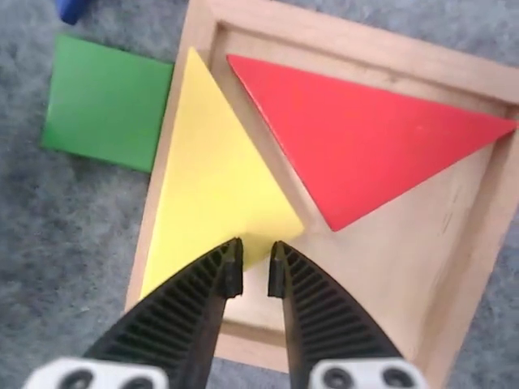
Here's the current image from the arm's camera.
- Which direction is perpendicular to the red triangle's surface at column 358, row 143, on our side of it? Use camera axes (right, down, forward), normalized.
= [-0.03, 0.17, -0.98]
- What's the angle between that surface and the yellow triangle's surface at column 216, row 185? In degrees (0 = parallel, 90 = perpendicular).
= 5 deg
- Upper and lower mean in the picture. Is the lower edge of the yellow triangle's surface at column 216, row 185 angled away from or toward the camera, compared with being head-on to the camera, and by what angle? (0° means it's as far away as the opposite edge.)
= 11 deg away
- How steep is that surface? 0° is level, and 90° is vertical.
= 4 deg
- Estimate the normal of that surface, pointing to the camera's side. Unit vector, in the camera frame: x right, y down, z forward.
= [0.05, 0.21, -0.98]
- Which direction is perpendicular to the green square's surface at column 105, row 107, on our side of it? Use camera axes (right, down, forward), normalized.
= [0.01, 0.18, -0.98]
